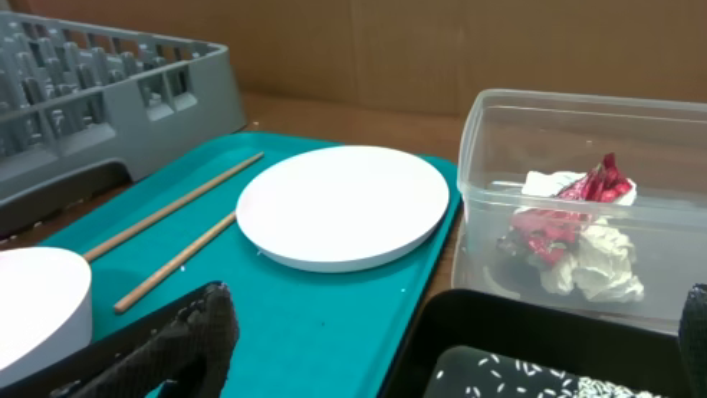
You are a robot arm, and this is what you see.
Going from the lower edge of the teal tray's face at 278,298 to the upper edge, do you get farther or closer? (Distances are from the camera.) farther
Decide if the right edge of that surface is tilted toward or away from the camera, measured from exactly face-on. toward
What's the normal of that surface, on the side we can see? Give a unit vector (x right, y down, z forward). x=-0.08, y=-0.83, z=-0.55
